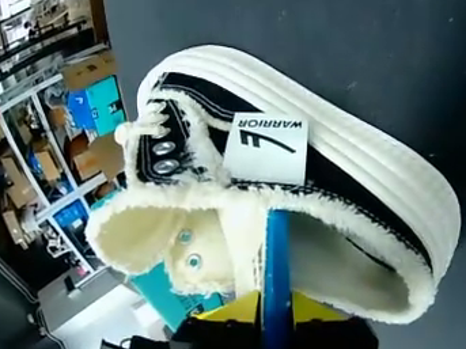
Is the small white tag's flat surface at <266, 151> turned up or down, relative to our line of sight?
Up
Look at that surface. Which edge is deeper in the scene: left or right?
The left edge
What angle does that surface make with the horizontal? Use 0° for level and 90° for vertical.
71 deg
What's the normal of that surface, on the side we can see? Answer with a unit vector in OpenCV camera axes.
[-0.23, -0.46, -0.85]
